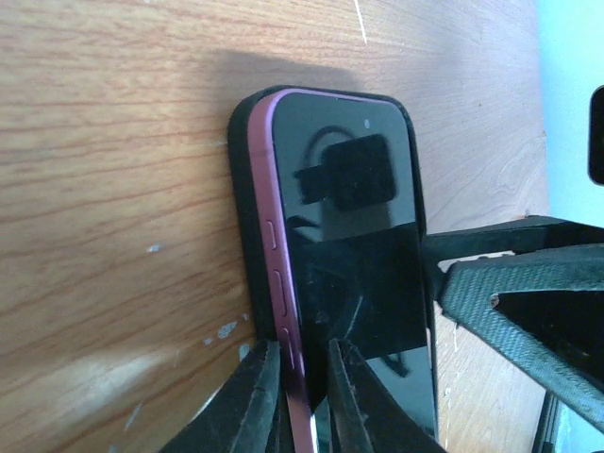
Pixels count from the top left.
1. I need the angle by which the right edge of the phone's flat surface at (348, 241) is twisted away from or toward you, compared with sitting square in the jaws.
47 deg away from me
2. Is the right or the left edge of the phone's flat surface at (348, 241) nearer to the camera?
the left edge
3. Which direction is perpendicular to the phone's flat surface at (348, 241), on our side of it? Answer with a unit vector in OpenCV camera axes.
x=0.73, y=-0.01, z=-0.69
